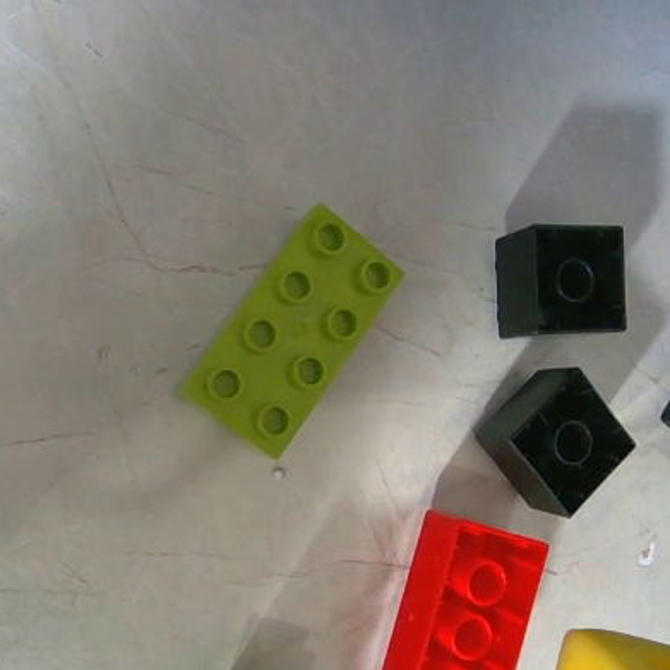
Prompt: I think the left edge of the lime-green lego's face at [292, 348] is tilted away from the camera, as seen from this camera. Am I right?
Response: No

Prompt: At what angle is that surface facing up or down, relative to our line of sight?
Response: 6° up

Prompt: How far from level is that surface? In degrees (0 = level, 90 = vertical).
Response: 2°

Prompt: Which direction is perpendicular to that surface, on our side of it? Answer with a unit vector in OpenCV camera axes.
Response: (0.31, -0.12, -0.94)

